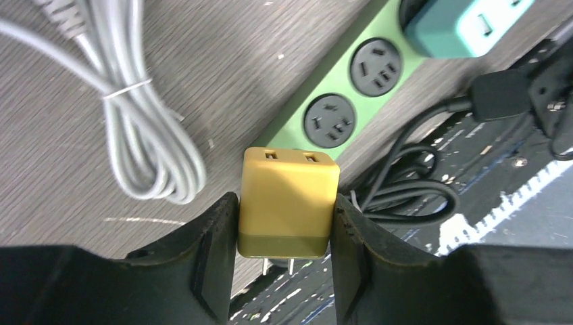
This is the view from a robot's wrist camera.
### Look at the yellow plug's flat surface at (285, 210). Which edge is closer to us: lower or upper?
the upper edge

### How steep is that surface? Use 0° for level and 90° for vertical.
6 degrees

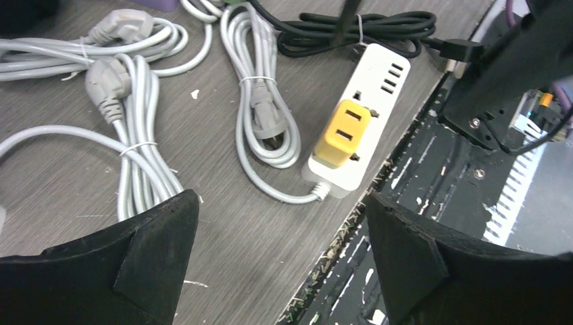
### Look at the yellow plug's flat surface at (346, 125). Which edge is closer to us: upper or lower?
the lower edge

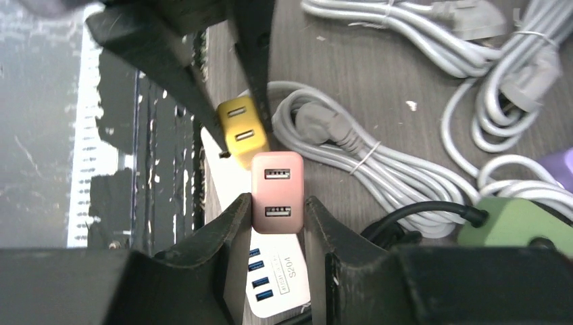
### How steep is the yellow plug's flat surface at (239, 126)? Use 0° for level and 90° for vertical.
7 degrees

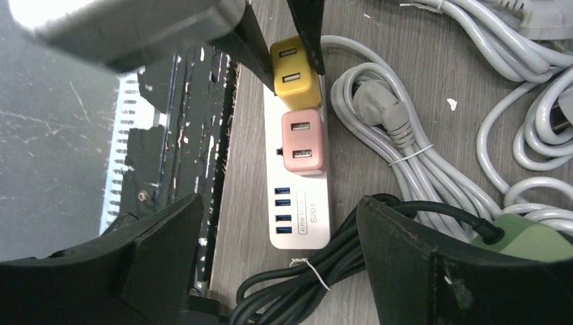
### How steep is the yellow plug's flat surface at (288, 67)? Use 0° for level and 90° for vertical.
5 degrees

